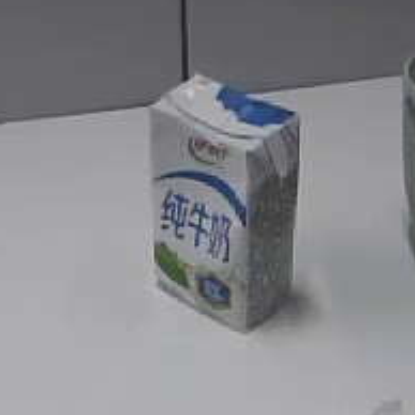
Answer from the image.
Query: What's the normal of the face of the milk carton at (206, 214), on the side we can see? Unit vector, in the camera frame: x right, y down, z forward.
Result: x=-0.65, y=0.46, z=-0.61
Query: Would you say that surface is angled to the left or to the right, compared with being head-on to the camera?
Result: Left.
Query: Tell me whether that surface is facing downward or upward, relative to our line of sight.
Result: Down.
